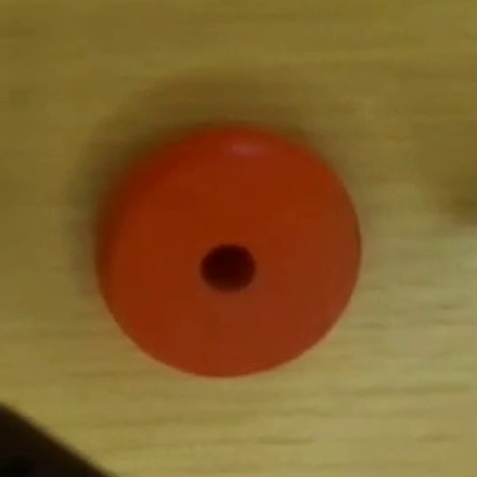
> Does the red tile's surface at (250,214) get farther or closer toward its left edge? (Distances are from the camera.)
closer
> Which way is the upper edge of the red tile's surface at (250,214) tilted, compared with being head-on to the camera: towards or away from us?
towards
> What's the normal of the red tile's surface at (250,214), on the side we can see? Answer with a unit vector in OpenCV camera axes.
x=0.14, y=0.41, z=-0.90
